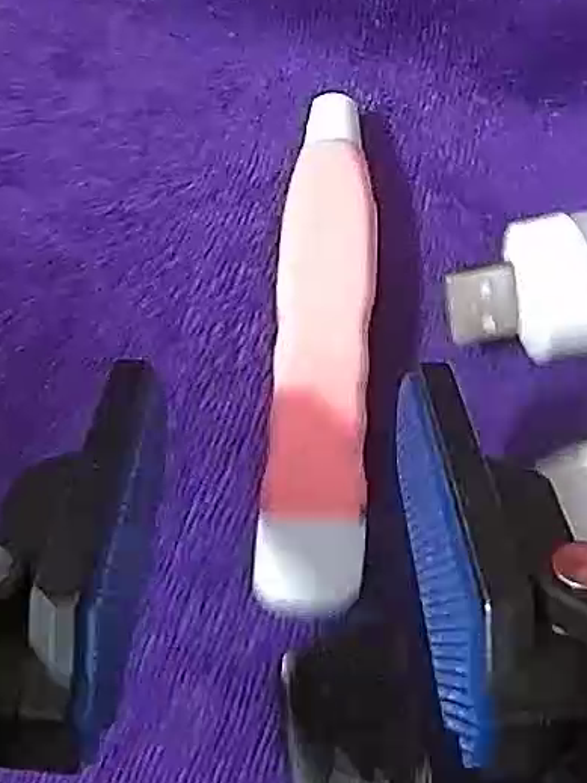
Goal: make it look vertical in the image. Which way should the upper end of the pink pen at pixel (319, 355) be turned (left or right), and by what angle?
turn it left by 4°

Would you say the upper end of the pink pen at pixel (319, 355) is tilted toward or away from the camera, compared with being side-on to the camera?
away from the camera

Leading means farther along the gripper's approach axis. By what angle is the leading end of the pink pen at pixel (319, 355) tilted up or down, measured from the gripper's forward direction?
up by 43°

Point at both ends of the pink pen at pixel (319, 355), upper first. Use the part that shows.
(336, 94) and (300, 615)

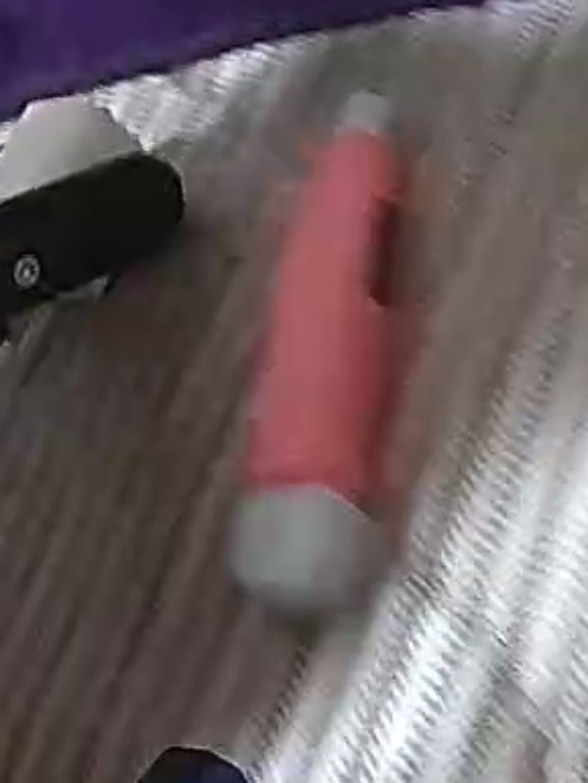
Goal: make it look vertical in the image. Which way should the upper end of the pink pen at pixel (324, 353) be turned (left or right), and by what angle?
turn it left by 8°

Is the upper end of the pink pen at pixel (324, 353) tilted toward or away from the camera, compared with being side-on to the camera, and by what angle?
away from the camera by 32°

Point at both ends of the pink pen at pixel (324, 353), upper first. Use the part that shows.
(366, 93) and (296, 615)

